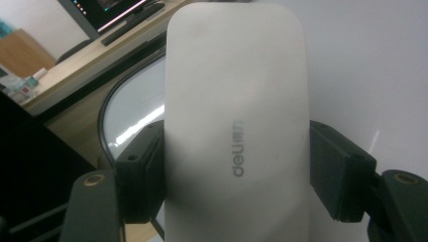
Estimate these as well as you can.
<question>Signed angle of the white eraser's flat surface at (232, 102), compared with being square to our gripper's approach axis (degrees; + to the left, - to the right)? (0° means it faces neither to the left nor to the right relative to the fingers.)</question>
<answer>-1</answer>
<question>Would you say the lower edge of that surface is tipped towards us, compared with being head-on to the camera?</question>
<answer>Yep.</answer>
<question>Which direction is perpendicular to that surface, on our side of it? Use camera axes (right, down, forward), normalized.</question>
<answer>[0.02, -0.12, -0.99]</answer>
